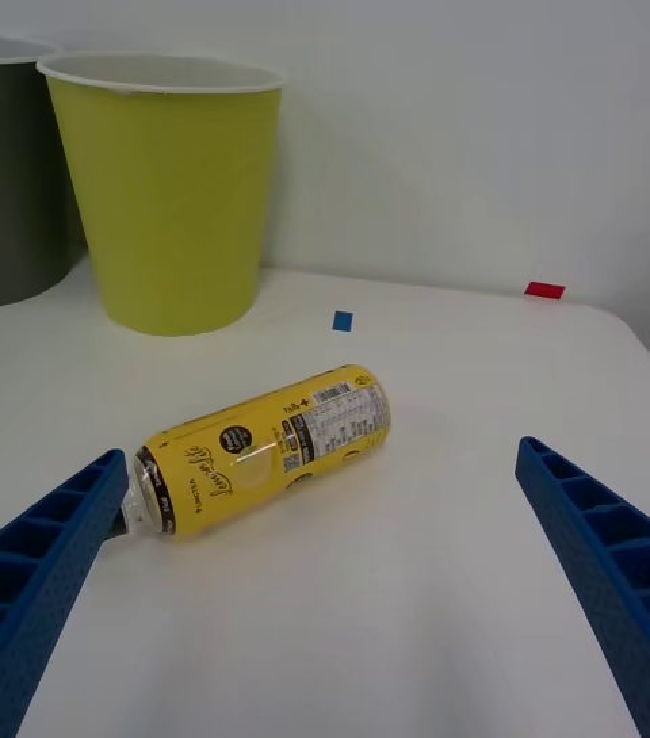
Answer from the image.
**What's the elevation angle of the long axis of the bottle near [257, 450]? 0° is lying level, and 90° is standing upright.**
3 deg.

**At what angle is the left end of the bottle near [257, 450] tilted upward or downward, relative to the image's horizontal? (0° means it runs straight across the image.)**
Down by 24 deg.

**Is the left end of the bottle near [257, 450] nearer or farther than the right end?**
Nearer.

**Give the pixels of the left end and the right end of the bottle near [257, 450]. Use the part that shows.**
[117, 514] and [384, 392]

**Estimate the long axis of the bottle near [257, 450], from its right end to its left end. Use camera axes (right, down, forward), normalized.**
(-0.81, 0.32, -0.49)

